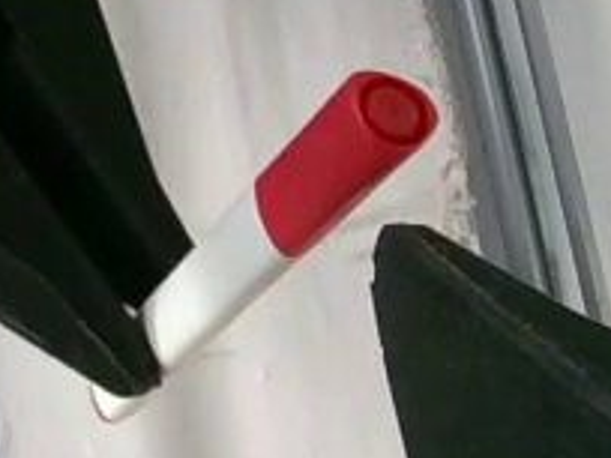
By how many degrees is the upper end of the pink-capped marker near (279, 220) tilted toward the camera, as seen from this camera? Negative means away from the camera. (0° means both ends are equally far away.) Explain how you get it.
Ends: upper (413, 81); lower (145, 357)
Axis, lower to upper (right, down, forward): (0.43, -0.42, -0.80)
Result: 55

